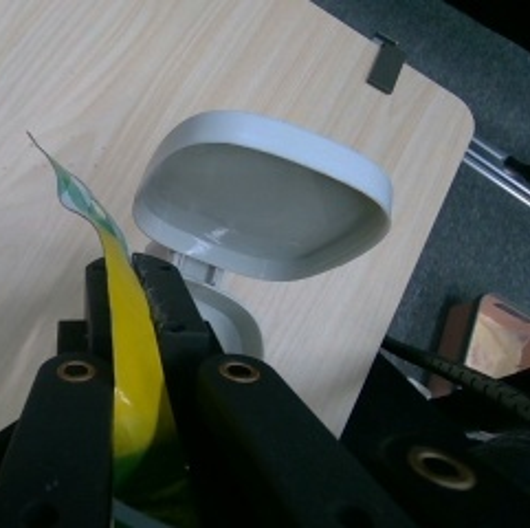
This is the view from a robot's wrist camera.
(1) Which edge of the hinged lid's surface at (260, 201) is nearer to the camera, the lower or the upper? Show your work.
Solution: Normal (right, down, forward): [-0.19, 0.88, -0.44]
Result: Upper
